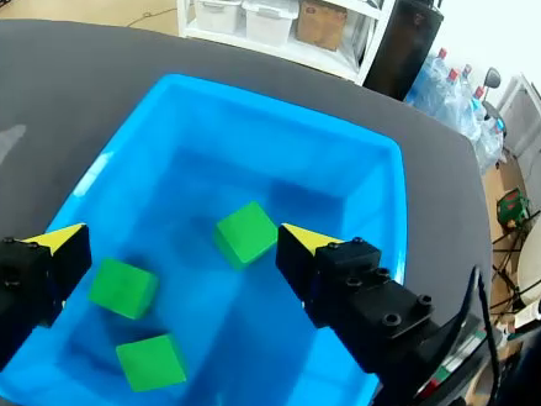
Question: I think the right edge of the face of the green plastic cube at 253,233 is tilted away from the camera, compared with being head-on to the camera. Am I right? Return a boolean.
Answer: True

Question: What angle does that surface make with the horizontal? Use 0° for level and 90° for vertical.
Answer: 11 degrees

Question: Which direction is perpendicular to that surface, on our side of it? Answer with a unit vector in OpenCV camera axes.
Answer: (0.35, -0.28, -0.89)

